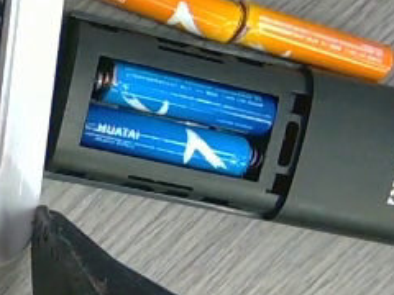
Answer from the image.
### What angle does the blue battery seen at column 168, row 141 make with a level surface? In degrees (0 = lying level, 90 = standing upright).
3°

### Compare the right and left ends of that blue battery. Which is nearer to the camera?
left

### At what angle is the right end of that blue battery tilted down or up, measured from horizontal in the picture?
13° down

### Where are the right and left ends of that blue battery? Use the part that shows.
column 257, row 161 and column 85, row 123

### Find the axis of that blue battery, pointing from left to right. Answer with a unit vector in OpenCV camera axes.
x=0.86, y=0.20, z=0.47

